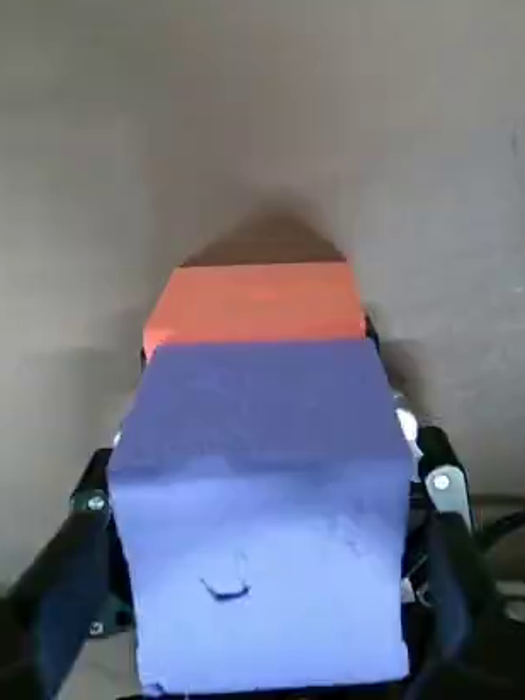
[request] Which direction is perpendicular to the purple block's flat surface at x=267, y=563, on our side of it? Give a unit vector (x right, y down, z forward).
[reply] (-0.03, 0.40, -0.92)
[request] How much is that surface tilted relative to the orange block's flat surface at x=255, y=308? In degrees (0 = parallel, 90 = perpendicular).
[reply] 89°.
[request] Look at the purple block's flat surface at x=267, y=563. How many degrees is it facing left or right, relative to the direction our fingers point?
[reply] 2° right.
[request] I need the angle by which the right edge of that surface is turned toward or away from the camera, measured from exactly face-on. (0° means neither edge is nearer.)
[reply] 2° toward the camera.
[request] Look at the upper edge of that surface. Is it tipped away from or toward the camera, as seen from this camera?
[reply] Toward the camera.
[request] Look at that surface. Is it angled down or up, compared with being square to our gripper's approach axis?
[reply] Down.
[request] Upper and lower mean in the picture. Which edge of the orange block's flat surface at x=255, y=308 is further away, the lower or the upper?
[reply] The upper edge.
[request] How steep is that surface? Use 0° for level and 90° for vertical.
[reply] 89°.
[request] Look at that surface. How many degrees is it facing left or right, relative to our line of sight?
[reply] 4° left.
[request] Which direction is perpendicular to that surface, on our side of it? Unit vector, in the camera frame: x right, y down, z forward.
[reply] (-0.02, -0.91, -0.41)
